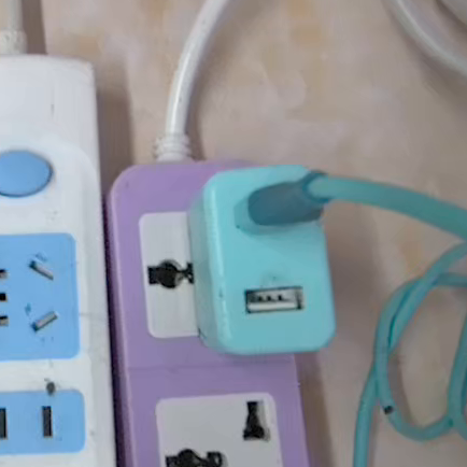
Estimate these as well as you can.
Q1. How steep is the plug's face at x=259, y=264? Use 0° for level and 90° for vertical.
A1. 8°

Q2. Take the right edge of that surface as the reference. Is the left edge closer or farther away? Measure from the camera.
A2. Closer

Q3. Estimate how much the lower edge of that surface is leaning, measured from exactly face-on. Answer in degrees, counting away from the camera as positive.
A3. -5

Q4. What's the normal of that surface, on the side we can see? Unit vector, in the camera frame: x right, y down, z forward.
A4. x=0.19, y=-0.12, z=-0.97

